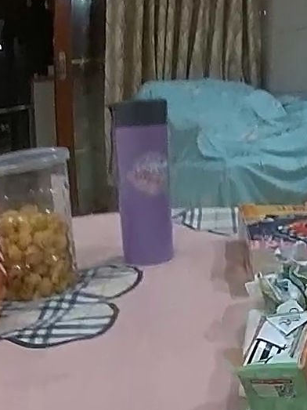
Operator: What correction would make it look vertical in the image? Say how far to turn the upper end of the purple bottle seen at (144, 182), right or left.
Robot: Turn it right by 4°
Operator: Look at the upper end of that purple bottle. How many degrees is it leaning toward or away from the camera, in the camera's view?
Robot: Toward by 5°
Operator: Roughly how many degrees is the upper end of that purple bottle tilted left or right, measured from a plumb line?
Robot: Left by 2°
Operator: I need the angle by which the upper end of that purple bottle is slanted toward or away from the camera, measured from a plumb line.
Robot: Away by 3°
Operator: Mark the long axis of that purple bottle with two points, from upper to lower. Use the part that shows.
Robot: (139, 100) and (151, 264)
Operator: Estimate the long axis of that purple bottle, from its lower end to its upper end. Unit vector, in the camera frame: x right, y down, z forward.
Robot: [-0.09, -0.99, -0.14]
